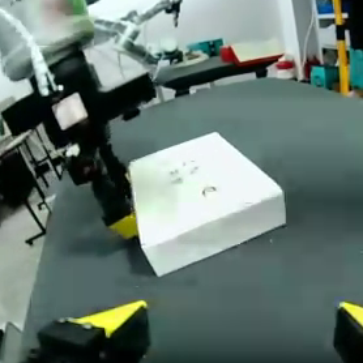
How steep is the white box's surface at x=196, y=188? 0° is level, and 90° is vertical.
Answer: 2 degrees
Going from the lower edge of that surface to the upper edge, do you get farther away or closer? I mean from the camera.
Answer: farther away
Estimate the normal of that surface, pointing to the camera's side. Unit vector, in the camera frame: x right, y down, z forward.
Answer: (-0.29, -0.82, -0.50)
